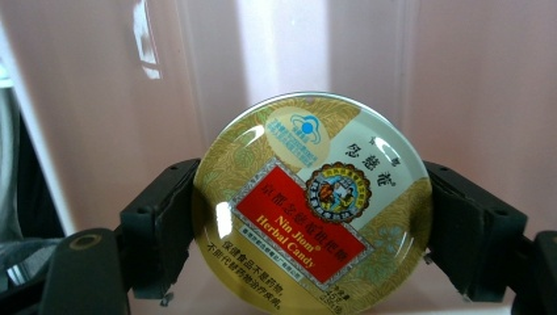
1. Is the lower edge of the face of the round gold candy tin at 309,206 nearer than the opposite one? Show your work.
Normal (right, down, forward): x=-0.07, y=0.23, z=-0.97
Result: no
